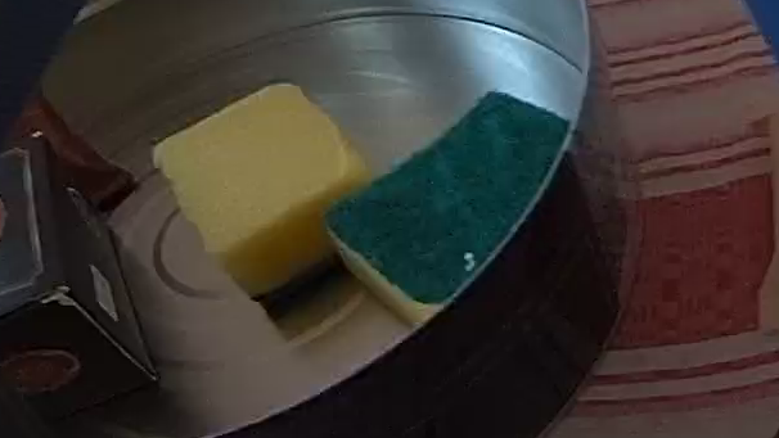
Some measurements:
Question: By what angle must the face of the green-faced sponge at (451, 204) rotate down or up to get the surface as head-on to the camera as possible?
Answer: Turn it down by 35 deg

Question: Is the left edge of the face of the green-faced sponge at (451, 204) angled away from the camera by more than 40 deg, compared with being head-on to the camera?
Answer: No

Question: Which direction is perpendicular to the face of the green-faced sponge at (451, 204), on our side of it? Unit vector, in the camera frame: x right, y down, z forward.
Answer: (-0.37, -0.54, -0.75)

